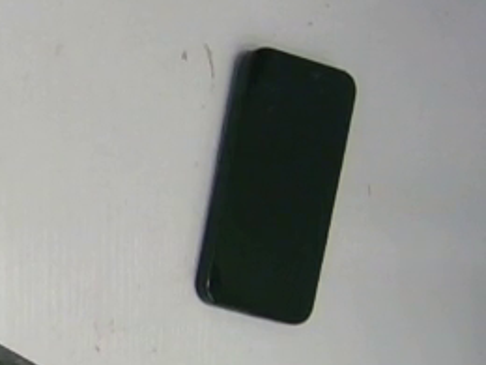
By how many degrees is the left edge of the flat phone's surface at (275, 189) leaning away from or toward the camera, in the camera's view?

toward the camera by 45 degrees

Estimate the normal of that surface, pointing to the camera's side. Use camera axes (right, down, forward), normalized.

(0.68, -0.06, -0.73)

